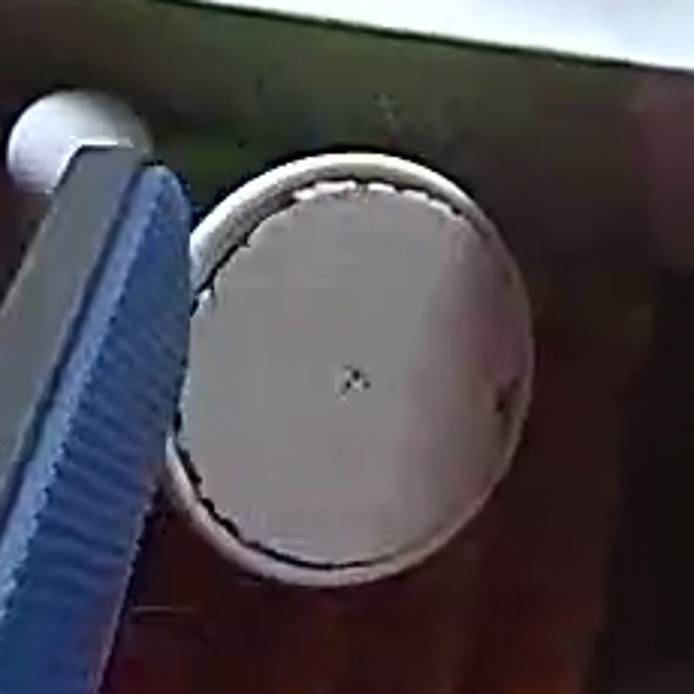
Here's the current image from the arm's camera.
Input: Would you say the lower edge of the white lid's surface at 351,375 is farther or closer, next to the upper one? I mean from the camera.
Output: Farther
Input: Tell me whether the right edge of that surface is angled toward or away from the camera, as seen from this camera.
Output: Away
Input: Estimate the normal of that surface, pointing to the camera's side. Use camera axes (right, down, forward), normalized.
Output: x=0.44, y=0.16, z=-0.88
